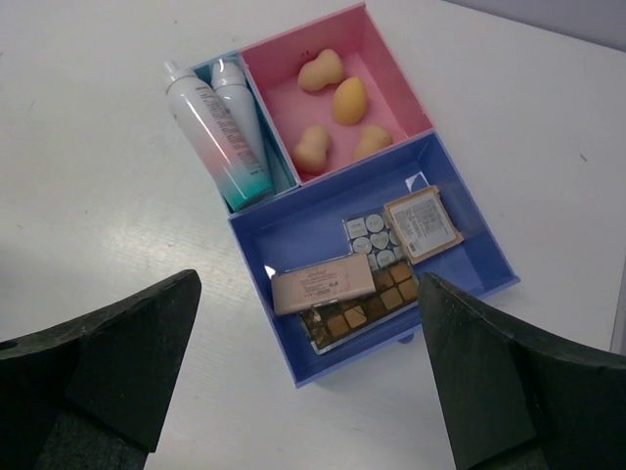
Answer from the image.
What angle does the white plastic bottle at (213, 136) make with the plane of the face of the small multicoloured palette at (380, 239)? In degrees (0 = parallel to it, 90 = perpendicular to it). 10 deg
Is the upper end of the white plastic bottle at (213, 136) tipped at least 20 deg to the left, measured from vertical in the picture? Yes
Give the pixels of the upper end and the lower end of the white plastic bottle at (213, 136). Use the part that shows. (168, 61) and (253, 202)
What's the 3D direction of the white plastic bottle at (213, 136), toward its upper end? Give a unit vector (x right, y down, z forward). [-0.52, -0.85, 0.03]
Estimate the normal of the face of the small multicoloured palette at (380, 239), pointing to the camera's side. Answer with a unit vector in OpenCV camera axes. [-0.02, -0.23, -0.97]
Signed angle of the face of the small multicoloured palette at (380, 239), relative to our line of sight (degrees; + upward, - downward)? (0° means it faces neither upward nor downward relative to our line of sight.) 13
